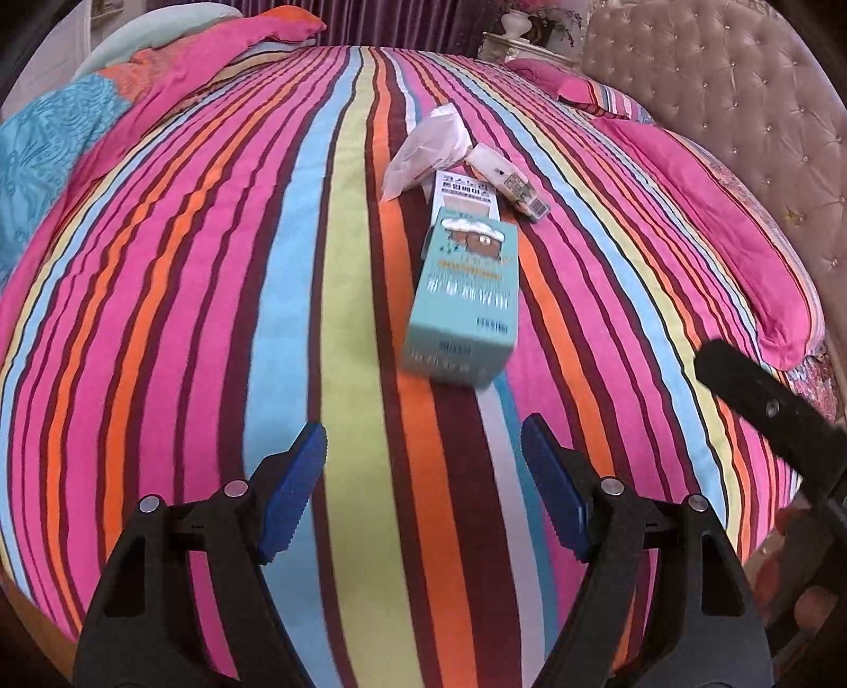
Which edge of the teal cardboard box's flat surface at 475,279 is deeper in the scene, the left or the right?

The right edge

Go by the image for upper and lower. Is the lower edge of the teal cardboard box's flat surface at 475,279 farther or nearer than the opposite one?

Nearer

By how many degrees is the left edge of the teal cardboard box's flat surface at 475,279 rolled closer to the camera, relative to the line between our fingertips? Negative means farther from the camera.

7

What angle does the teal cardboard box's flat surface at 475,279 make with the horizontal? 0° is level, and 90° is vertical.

3 degrees

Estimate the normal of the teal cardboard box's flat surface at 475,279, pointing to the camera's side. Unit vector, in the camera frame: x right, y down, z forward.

(0.13, -0.50, -0.86)

